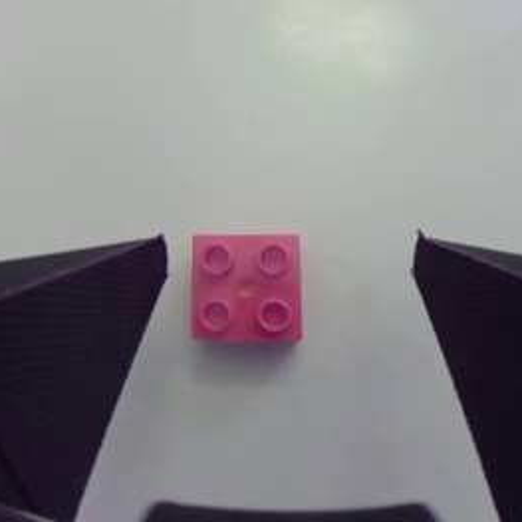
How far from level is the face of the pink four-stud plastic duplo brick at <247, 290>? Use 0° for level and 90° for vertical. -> 4°
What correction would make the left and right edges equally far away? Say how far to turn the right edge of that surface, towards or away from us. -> turn it 3° away from us
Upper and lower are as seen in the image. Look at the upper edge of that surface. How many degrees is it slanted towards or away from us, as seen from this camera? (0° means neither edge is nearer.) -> 0°
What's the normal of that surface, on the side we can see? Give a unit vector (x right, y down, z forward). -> (-0.02, -0.06, -1.00)
